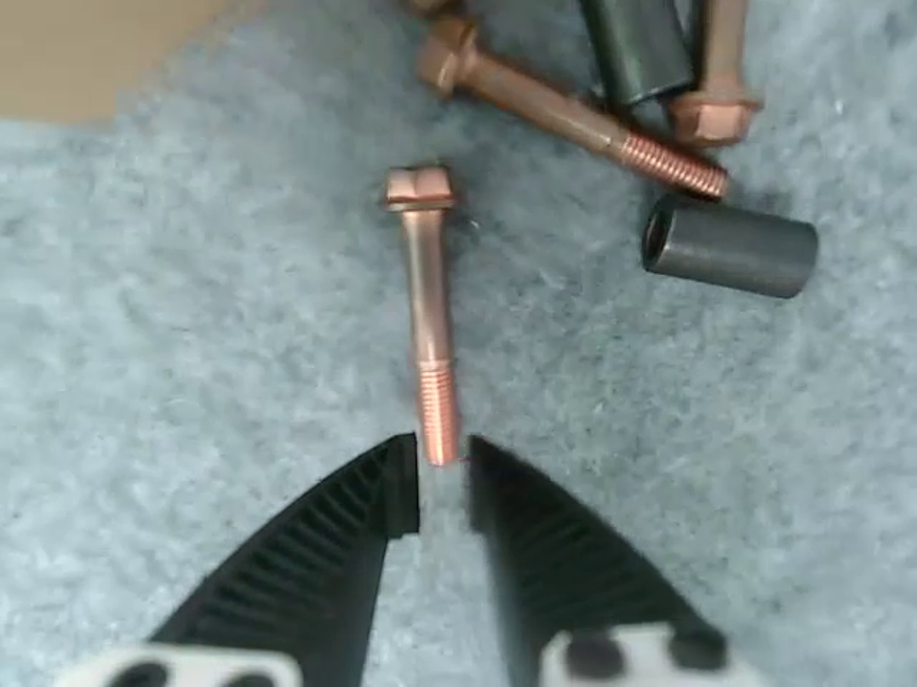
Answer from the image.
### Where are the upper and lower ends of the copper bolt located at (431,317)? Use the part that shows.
(421,166) and (440,465)

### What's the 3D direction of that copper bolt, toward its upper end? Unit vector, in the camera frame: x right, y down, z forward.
[-0.05, -0.95, -0.30]

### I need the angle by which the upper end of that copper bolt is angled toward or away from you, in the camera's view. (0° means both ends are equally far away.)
16 deg toward me.

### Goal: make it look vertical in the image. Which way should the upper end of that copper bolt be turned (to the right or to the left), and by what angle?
Turn it 4 deg to the right.

